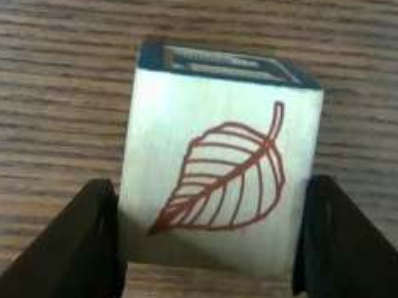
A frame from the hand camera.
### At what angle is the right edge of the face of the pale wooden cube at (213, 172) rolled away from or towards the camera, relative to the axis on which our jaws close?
1° away from the camera.

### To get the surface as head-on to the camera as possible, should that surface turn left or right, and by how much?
Turn it 1° left.

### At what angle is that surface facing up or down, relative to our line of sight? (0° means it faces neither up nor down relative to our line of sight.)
16° down.

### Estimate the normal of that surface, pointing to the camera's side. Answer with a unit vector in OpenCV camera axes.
(0.00, 0.24, -0.97)

